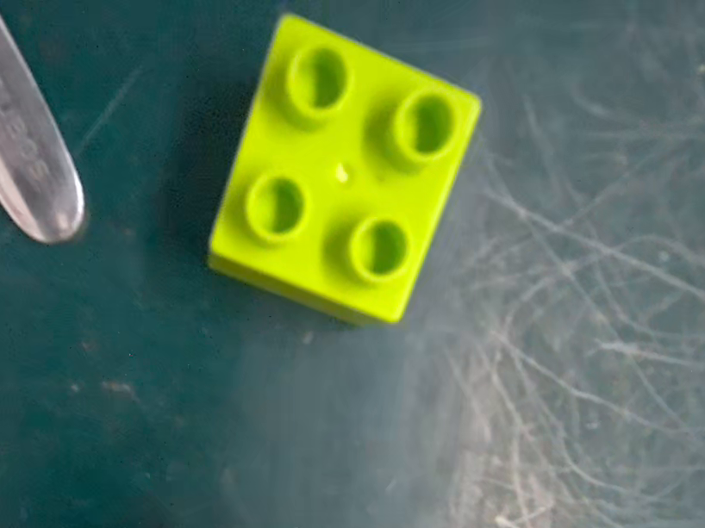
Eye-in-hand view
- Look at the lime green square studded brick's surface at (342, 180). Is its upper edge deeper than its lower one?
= Yes.
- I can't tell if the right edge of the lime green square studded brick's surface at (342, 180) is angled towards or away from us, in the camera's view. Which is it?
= Away.
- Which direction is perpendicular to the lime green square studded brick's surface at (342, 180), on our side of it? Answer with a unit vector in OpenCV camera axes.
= x=0.24, y=-0.15, z=-0.96
